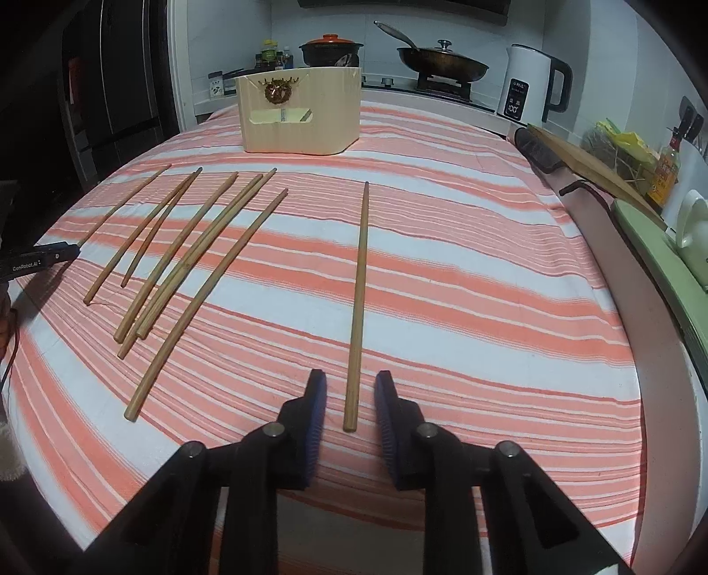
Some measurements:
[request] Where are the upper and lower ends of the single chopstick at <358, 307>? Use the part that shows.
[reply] <366, 182> and <349, 432>
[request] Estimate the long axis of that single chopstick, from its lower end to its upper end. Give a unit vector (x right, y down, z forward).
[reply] x=0.06, y=-0.72, z=0.69
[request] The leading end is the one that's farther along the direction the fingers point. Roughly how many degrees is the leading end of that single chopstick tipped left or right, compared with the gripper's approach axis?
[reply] 5° right.
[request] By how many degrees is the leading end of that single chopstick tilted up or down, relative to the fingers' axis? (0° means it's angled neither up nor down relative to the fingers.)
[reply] 35° up.
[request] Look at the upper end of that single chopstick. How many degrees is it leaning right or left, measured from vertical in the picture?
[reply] 4° right.
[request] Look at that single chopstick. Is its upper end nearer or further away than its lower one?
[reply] Further away.
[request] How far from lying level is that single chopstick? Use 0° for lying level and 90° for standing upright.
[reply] 1°.
